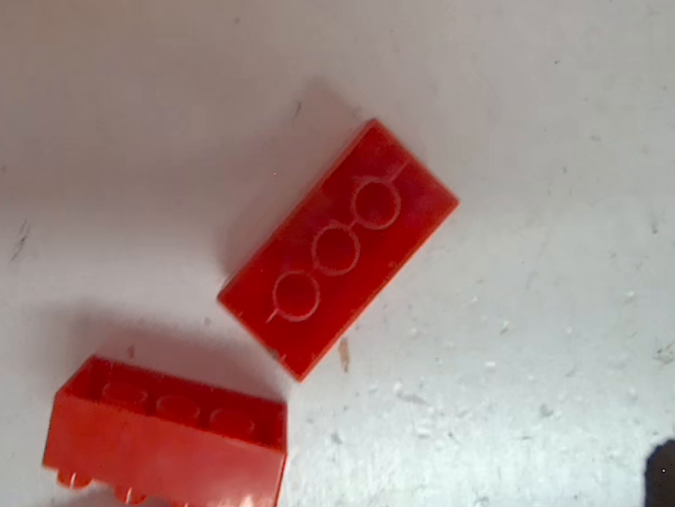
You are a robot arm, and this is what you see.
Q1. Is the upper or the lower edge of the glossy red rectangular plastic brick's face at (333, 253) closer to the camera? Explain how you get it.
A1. Normal (right, down, forward): [0.05, 0.16, -0.99]
Result: Upper.

